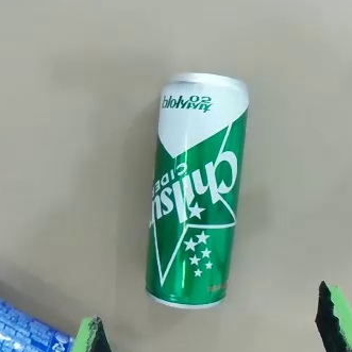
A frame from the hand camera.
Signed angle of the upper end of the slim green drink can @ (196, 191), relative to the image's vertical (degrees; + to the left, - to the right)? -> -6
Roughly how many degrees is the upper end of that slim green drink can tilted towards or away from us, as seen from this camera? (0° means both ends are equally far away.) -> 7 degrees towards
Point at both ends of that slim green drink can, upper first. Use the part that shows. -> (209, 74) and (183, 307)
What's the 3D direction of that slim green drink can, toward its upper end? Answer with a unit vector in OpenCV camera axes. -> (0.11, -0.99, -0.07)
